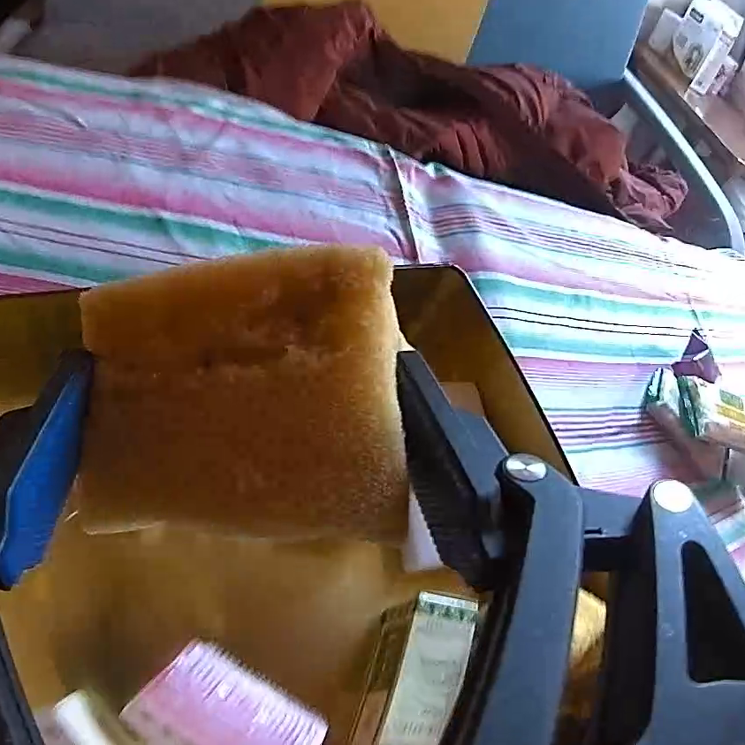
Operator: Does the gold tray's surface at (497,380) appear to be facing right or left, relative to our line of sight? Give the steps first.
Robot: Normal (right, down, forward): [-0.81, 0.13, -0.57]
Result: Left
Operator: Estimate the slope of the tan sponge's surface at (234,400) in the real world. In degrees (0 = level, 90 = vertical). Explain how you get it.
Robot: Normal (right, down, forward): [0.01, -0.07, -1.00]
Up: [0.38, -0.47, -0.80]
Result: 34°
